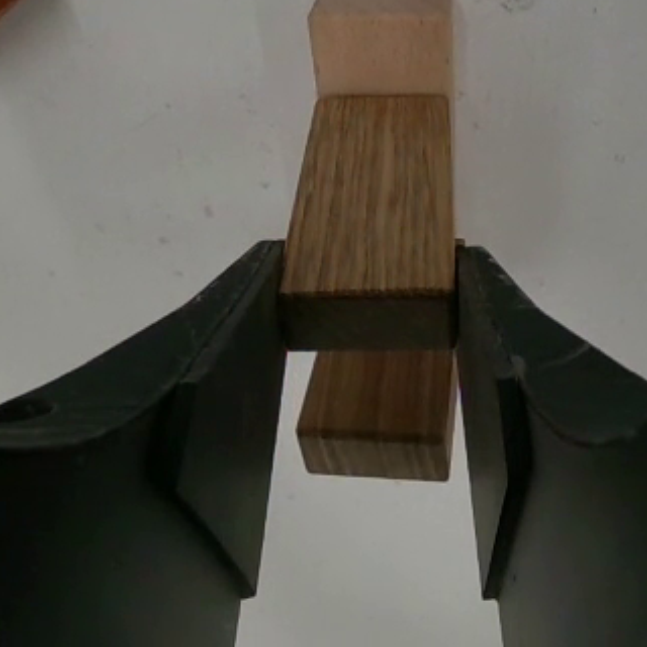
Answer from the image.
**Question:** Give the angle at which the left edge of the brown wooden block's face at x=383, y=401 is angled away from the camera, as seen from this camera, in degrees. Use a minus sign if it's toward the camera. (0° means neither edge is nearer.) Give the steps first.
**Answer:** Normal (right, down, forward): [-0.16, -0.53, -0.83]
Result: 7

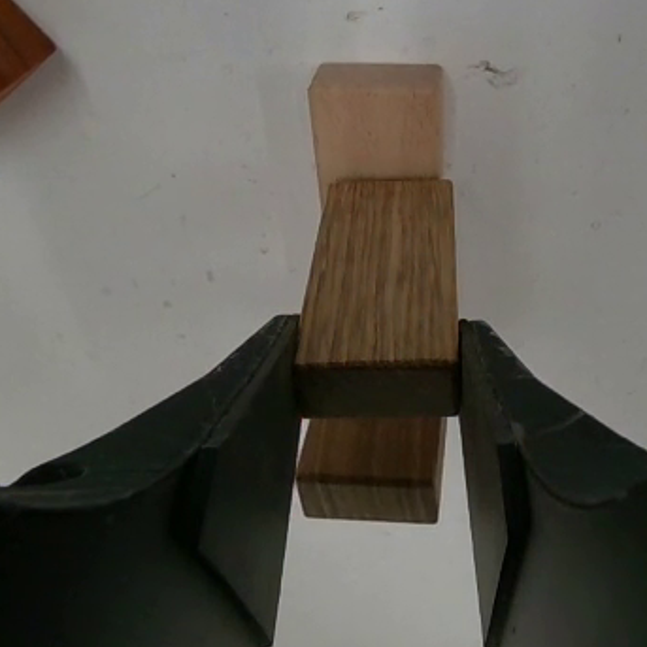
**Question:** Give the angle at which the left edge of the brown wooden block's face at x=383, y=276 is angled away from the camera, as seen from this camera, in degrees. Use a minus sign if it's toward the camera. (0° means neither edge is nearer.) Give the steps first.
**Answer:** Normal (right, down, forward): [-0.10, -0.72, -0.68]
Result: 4

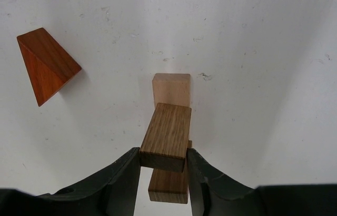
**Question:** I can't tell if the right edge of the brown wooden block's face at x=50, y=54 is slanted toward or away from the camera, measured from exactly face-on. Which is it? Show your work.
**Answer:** Normal (right, down, forward): [0.79, -0.43, -0.43]
Result: away

